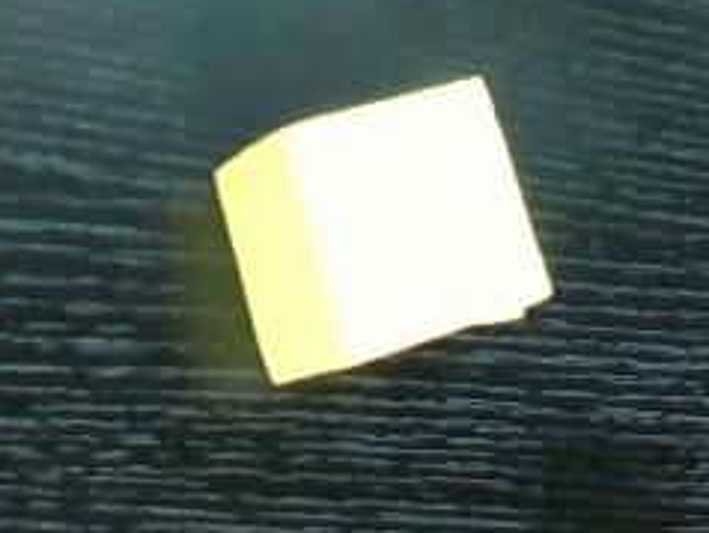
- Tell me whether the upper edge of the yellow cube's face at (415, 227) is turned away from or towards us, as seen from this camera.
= Away from us
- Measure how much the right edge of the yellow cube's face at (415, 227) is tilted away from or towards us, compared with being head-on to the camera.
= 24° away from us
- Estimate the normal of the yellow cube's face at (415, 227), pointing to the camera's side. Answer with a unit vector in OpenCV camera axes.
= [0.37, -0.17, -0.91]
